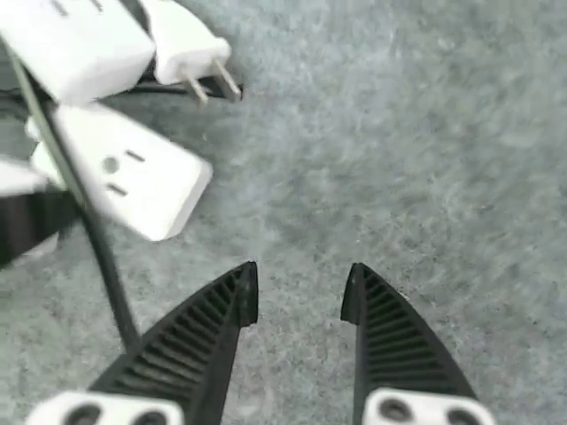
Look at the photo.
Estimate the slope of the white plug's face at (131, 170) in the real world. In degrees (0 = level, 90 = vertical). 10°
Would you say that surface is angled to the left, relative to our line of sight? Yes
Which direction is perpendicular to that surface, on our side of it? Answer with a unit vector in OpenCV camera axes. [-0.14, 0.04, -0.99]
